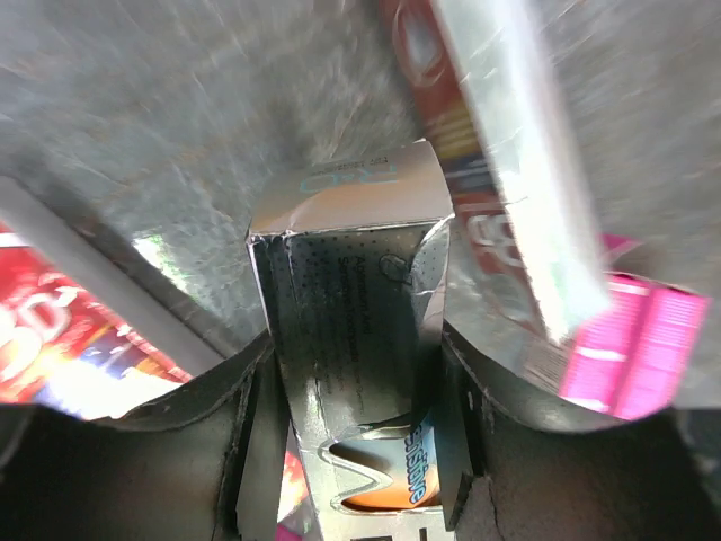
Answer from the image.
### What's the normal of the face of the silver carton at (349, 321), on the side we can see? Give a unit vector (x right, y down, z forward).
[0.03, 0.47, -0.88]

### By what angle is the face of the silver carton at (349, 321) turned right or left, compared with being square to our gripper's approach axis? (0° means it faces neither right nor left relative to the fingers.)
Right by 3 deg

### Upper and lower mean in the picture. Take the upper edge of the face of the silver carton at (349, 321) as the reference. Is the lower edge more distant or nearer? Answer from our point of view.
More distant

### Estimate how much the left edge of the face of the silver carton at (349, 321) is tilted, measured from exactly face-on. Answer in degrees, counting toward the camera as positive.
1

